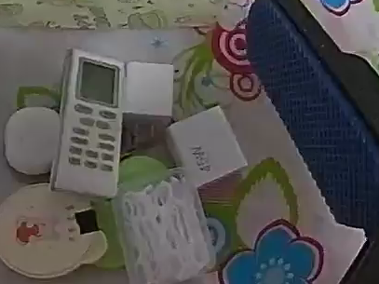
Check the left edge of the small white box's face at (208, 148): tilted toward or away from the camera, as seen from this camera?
Toward
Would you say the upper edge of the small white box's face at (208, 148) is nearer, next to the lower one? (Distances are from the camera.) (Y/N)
N
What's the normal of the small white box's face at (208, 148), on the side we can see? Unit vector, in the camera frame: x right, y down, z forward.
(0.22, -0.30, -0.93)
